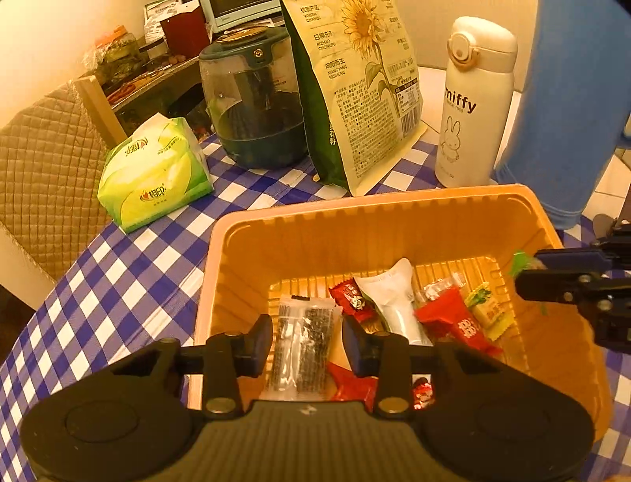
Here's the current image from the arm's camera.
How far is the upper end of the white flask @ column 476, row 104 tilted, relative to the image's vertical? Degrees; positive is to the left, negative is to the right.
-9

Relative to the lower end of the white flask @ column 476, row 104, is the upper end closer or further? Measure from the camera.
closer

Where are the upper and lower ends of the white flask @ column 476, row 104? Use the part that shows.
column 484, row 19 and column 458, row 190

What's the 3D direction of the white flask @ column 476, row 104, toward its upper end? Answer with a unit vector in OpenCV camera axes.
x=-0.15, y=-0.60, z=-0.78

